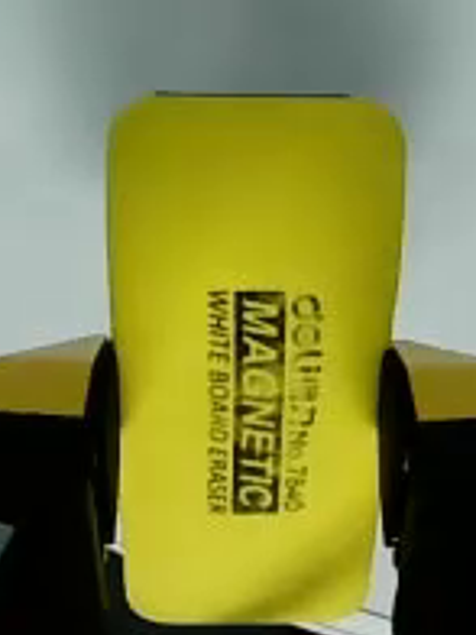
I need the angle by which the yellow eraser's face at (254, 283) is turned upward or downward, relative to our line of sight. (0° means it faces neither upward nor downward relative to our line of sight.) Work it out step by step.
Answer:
Normal (right, down, forward): [0.04, 0.21, -0.98]
Result: 9 degrees down
